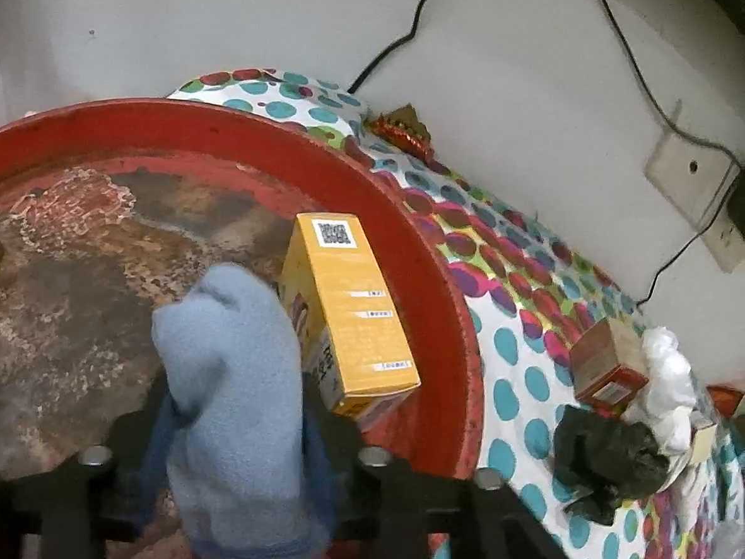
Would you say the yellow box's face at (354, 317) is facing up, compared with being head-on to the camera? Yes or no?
yes
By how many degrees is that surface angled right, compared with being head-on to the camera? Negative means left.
22
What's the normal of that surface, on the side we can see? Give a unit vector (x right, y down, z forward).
(0.34, -0.64, -0.69)
